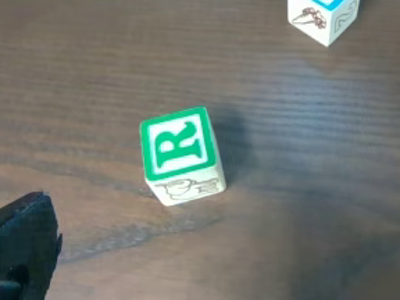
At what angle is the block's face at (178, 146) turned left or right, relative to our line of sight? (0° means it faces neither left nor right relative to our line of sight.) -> left by 14°
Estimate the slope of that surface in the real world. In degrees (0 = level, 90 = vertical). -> 1°
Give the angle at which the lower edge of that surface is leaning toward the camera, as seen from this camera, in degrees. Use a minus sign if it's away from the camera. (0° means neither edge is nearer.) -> 24
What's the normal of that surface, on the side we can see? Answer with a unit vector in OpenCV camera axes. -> (-0.18, -0.39, -0.90)
